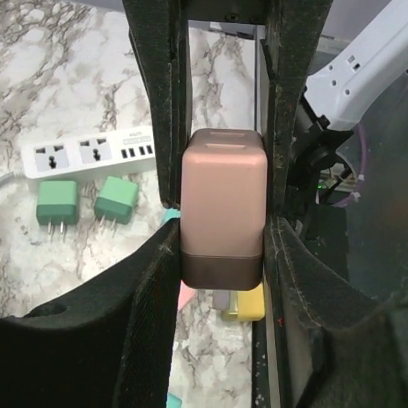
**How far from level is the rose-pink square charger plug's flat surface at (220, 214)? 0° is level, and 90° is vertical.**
47 degrees.

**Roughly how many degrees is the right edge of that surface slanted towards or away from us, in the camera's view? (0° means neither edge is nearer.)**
Towards by 4 degrees.

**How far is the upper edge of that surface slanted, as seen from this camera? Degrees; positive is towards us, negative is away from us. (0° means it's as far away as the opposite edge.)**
19

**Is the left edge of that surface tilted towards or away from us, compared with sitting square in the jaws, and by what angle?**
Away by 1 degree.

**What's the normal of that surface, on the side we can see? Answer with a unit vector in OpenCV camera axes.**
(-0.10, 0.31, -0.95)

